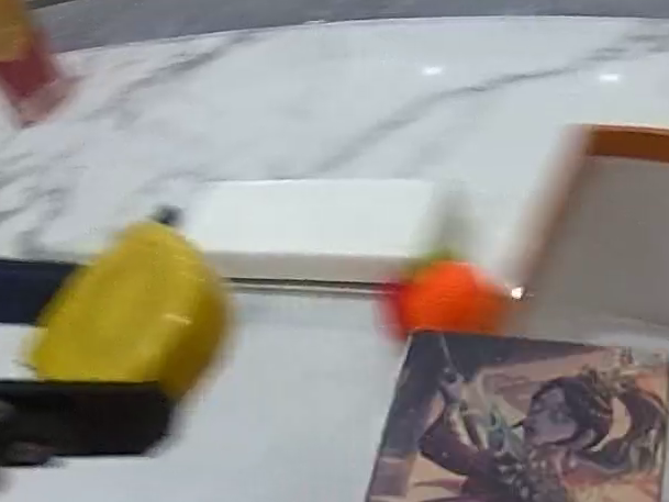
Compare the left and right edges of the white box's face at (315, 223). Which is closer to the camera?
Right.
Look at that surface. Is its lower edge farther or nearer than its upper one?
Nearer.
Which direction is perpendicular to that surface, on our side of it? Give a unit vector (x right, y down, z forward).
(-0.33, -0.66, -0.67)
